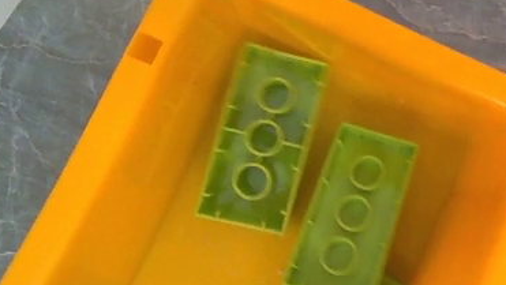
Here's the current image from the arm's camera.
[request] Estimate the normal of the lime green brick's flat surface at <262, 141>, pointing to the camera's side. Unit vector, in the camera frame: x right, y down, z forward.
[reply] x=-0.18, y=-0.03, z=-0.98
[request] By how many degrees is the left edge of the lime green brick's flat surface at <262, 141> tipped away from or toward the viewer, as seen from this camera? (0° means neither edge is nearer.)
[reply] 9° away from the viewer
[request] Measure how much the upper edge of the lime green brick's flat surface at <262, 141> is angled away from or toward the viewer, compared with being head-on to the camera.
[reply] 2° away from the viewer
